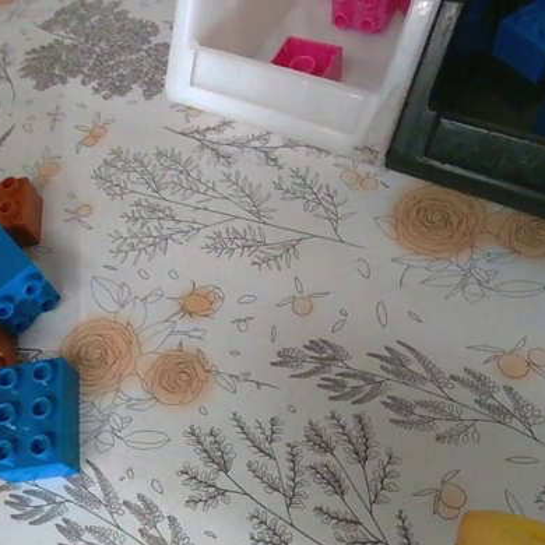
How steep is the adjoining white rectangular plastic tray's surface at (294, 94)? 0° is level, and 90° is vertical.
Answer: 52°
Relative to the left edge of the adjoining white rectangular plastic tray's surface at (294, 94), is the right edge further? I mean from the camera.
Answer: no
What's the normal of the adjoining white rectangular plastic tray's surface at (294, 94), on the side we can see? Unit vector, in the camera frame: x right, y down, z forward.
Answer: x=-0.44, y=0.27, z=-0.86
